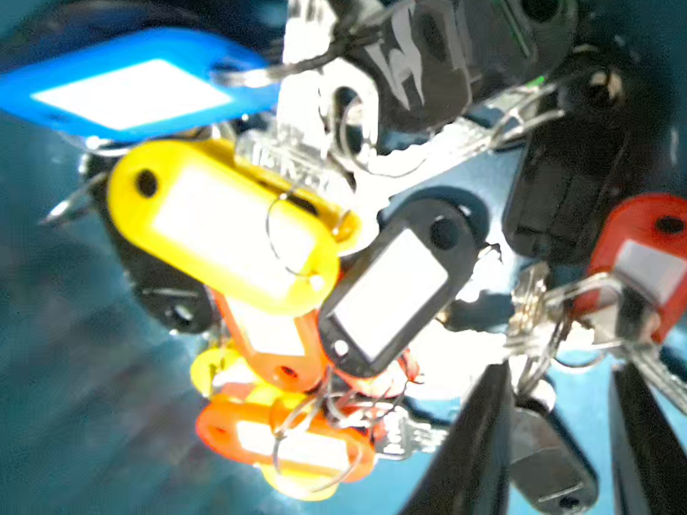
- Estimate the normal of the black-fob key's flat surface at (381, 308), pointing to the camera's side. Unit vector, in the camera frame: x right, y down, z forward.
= (-0.44, 0.49, -0.75)
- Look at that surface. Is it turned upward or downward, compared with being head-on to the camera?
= Down.
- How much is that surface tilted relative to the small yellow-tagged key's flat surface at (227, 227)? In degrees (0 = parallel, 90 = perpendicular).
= 14°.
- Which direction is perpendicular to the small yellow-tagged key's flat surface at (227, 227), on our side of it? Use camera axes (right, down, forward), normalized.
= (-0.37, 0.30, -0.88)
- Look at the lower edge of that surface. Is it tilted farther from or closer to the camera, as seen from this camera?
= Farther.
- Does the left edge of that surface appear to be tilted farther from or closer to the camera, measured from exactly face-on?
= Farther.
